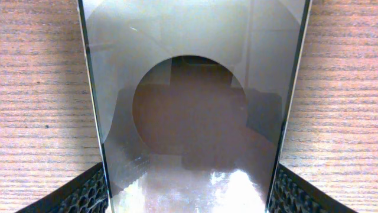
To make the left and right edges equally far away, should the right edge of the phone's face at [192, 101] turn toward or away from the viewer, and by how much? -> turn it toward the viewer by 1 degree
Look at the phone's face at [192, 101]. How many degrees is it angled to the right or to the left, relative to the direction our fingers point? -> right by 1 degree
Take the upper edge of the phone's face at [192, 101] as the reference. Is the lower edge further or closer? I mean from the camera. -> further
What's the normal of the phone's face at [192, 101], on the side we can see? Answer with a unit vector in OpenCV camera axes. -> (0.00, 0.32, -0.95)
